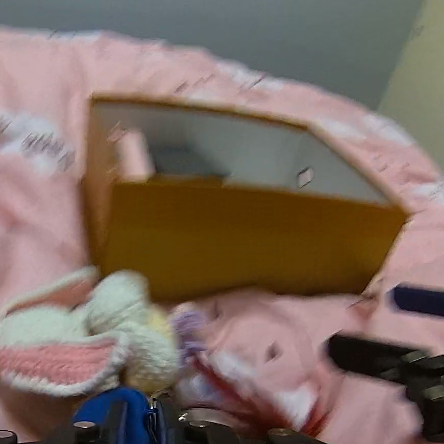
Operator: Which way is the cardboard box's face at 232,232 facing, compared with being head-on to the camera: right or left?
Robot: right
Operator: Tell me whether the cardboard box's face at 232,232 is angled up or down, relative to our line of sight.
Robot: down
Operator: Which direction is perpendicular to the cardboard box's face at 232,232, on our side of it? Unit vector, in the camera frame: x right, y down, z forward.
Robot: (0.34, 0.53, -0.78)
